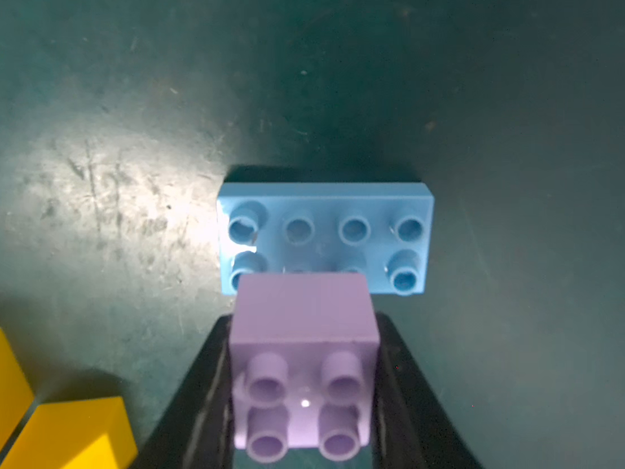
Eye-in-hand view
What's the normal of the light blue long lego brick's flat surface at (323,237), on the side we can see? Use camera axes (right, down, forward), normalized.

[0.09, 0.40, -0.91]

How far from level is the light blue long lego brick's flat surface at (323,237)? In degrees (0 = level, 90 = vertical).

8°

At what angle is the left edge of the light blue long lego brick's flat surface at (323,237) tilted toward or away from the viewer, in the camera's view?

toward by 7°

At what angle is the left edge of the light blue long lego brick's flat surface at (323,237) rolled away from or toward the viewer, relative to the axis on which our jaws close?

toward by 2°

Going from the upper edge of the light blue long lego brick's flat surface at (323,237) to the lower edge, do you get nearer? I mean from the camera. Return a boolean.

false

